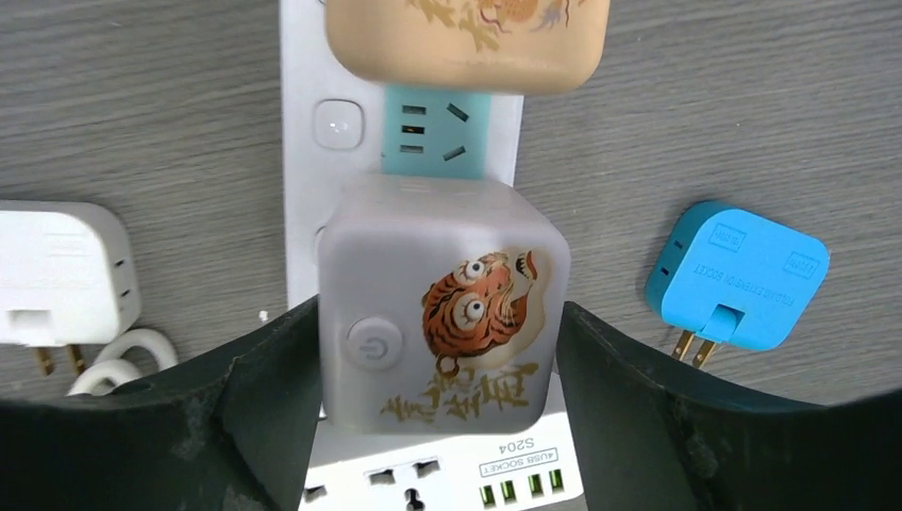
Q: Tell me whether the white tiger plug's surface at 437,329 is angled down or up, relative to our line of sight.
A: down
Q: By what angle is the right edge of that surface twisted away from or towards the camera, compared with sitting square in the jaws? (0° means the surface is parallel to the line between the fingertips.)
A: 6 degrees away
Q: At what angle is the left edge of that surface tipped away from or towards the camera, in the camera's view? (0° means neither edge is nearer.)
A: 4 degrees towards
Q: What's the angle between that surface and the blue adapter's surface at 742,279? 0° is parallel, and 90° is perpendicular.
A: 3 degrees
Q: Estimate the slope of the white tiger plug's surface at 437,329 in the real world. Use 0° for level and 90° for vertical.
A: 2 degrees
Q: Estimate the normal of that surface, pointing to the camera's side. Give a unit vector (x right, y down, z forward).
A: x=0.10, y=0.29, z=-0.95
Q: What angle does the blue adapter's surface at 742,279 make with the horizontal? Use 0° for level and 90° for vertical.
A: 1 degree
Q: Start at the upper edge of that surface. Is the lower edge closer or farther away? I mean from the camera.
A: farther away
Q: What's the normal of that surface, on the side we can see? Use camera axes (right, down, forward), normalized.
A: x=0.05, y=0.31, z=-0.95
